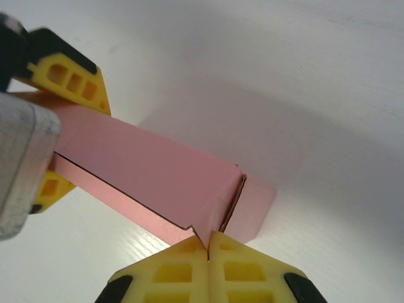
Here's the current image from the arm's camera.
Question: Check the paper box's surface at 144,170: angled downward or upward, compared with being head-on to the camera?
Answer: up

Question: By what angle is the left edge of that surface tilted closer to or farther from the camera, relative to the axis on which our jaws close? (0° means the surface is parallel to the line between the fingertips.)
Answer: 1° farther

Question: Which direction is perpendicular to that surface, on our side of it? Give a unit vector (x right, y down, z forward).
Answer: [-0.04, -0.72, -0.69]

